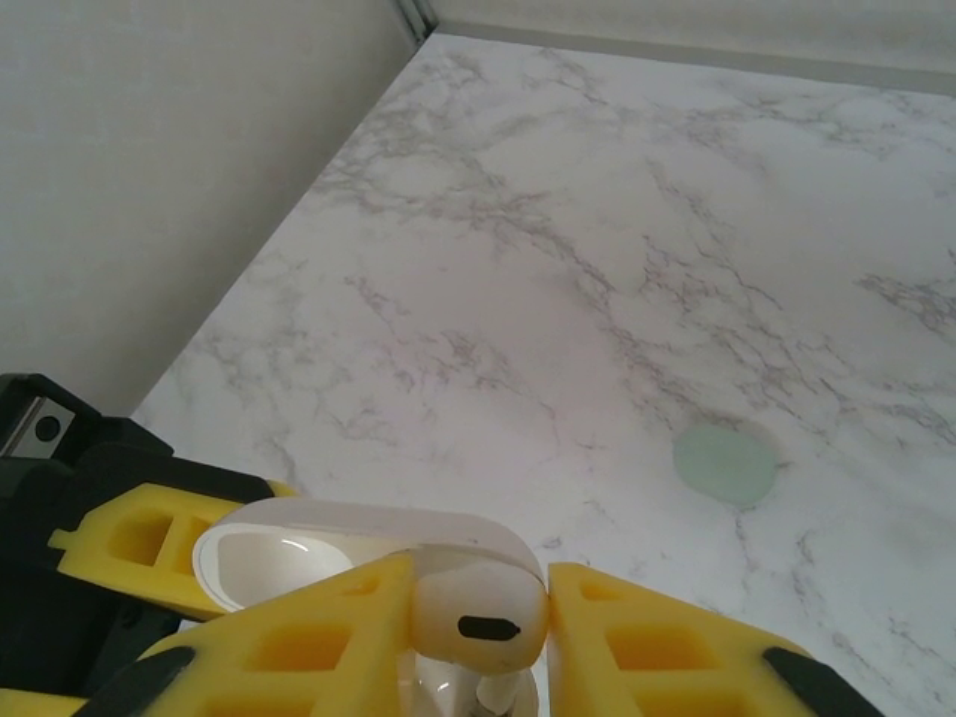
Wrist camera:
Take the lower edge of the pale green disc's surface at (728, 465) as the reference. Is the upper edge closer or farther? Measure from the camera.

Farther

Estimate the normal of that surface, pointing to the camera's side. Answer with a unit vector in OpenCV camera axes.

x=-0.38, y=-0.43, z=-0.82

